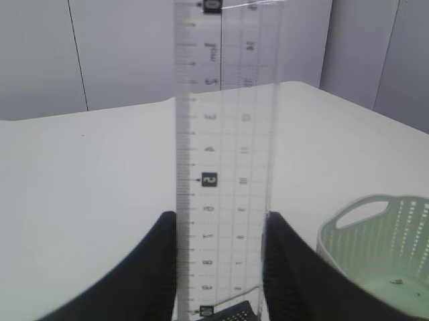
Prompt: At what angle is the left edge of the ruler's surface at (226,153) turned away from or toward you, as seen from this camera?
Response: Toward by 3°

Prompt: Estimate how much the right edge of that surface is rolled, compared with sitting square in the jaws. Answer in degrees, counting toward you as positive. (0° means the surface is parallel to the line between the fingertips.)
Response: -2

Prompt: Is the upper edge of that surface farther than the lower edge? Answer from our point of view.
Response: No

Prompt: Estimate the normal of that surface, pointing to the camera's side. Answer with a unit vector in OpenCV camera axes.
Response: [0.02, 0.28, -0.96]

